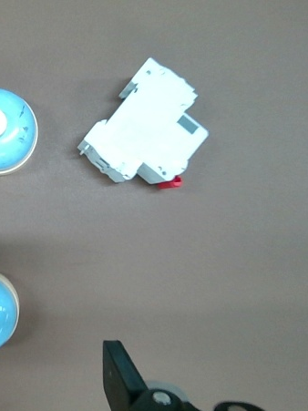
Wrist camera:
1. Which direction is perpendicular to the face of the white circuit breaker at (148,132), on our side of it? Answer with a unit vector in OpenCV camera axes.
(0.34, 0.00, -0.94)
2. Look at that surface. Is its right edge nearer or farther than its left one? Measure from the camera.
farther
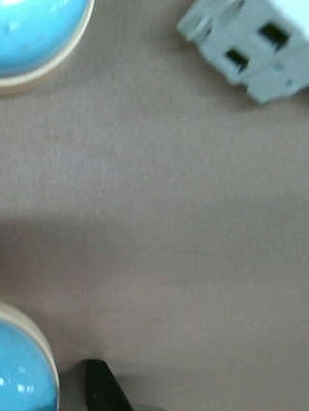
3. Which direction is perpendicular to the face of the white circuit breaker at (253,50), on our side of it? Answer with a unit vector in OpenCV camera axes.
(-0.61, 0.75, -0.25)
